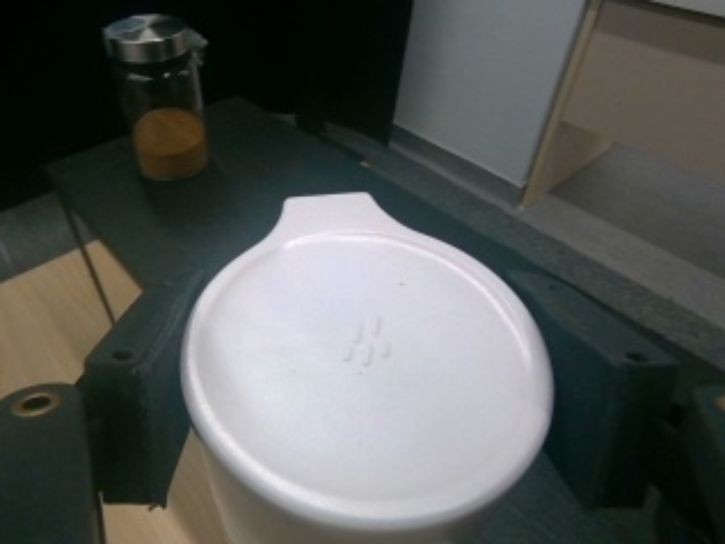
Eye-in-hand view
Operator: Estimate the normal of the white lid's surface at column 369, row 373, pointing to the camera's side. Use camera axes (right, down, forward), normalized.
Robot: (0.08, -0.69, -0.72)
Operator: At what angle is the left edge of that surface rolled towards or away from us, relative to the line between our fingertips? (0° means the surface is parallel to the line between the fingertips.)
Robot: 0 degrees.
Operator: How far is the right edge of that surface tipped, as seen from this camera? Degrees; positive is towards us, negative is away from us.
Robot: -7
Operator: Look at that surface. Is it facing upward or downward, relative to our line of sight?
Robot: Up.
